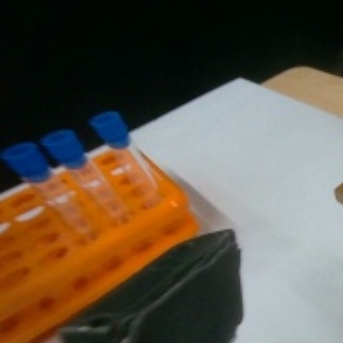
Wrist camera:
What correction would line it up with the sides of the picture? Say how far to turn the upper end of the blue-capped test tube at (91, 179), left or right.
turn it 39° right
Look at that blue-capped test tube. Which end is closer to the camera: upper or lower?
the upper end
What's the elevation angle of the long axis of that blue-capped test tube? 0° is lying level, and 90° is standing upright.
81°
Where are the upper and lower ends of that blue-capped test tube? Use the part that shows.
(52, 133) and (125, 221)
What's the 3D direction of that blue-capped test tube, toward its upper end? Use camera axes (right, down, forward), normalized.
(-0.36, -0.71, -0.61)
